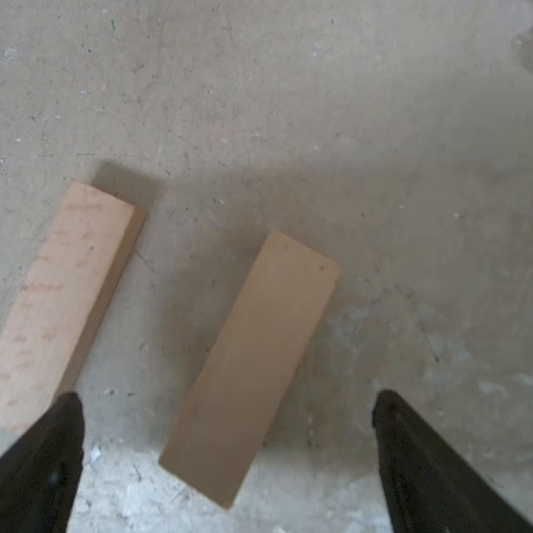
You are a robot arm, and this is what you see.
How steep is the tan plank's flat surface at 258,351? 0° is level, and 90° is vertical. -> 4 degrees
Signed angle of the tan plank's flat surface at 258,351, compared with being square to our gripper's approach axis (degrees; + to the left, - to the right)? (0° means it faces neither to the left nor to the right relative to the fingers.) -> 10
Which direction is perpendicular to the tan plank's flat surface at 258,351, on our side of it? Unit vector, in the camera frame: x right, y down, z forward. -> (-0.03, 0.00, -1.00)
